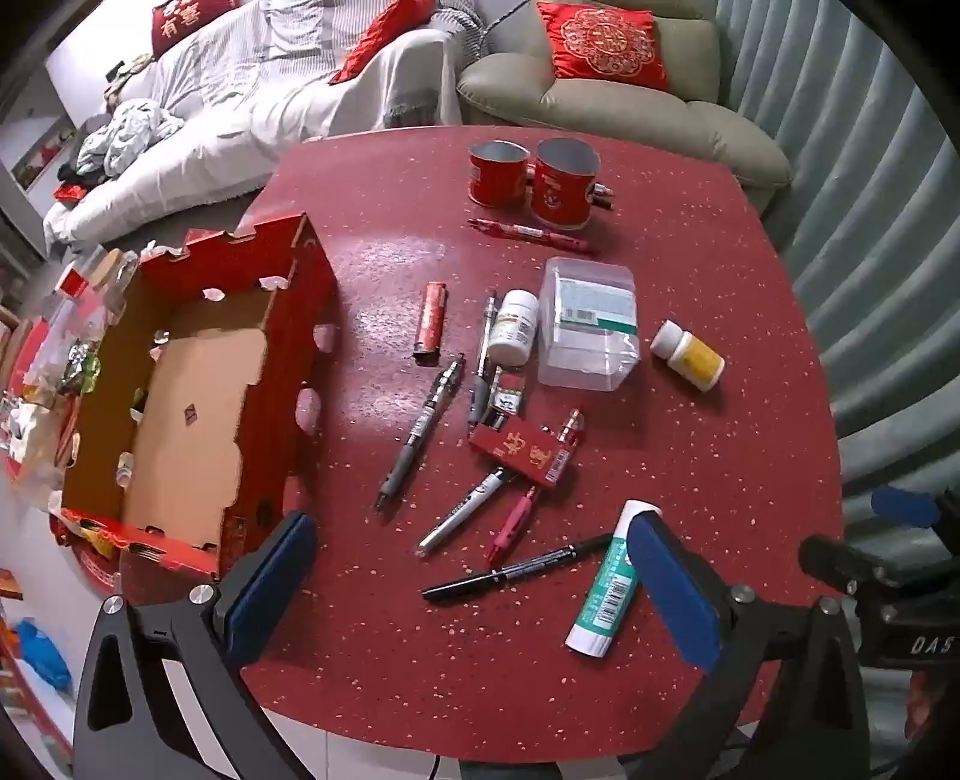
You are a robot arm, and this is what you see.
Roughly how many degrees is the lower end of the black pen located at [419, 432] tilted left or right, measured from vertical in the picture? 29° left.
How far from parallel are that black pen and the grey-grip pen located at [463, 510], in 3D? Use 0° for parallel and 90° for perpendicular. 21°.
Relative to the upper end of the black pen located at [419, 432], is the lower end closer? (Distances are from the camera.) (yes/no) Yes.
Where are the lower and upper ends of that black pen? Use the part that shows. [377, 511] and [463, 353]
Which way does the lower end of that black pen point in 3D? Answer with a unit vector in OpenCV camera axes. [-0.41, 0.81, -0.41]
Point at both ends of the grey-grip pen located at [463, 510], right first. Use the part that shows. [509, 465] and [416, 555]
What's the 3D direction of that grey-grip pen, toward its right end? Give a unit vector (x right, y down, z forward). [0.71, -0.65, 0.26]
